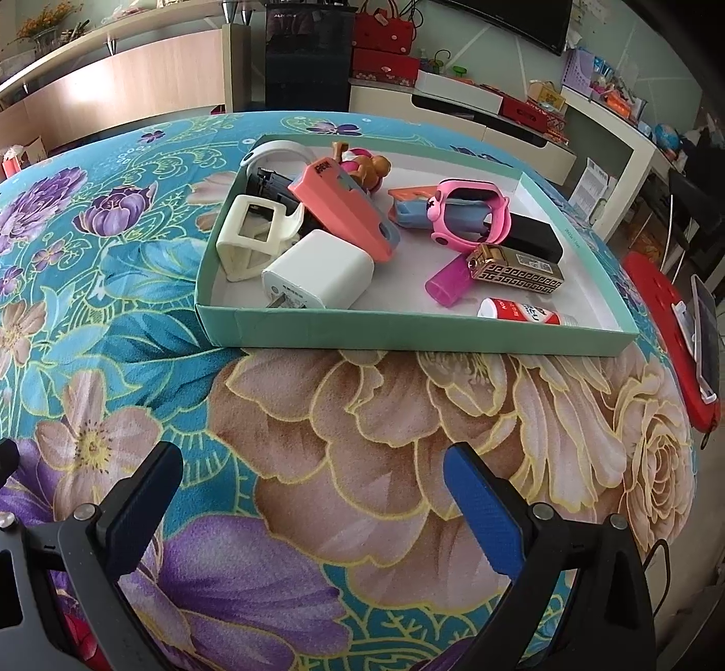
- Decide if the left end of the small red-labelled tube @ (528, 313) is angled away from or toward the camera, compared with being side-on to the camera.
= Toward the camera.
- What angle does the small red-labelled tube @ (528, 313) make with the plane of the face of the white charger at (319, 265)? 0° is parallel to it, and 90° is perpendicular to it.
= 1°.
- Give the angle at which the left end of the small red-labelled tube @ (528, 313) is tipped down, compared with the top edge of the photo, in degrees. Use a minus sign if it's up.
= -10
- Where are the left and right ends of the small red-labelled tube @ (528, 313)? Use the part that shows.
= (478, 305) and (577, 322)
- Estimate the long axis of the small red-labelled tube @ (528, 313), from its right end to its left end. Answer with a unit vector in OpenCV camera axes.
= (-0.99, -0.07, -0.15)
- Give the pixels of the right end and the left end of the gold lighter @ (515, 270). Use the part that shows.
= (563, 283) and (466, 259)
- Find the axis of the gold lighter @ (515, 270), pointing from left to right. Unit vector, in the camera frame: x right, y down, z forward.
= (0.96, 0.04, 0.28)
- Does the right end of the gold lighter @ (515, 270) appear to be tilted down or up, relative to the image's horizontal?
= Down.
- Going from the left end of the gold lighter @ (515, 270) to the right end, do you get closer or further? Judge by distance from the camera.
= Further.
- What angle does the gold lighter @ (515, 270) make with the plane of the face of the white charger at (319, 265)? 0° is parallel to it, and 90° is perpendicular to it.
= 6°.
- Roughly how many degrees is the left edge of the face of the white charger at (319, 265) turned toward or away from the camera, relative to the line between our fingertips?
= 1° toward the camera.
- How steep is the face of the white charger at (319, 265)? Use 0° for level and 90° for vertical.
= 1°.
